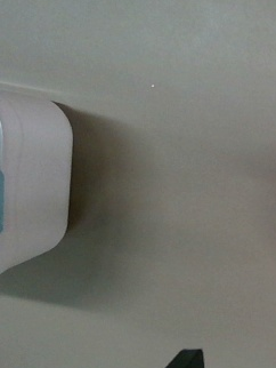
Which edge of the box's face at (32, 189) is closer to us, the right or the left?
The left edge.

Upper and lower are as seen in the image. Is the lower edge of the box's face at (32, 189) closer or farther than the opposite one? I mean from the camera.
Farther.

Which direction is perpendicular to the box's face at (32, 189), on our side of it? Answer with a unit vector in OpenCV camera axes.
(0.93, 0.15, -0.35)

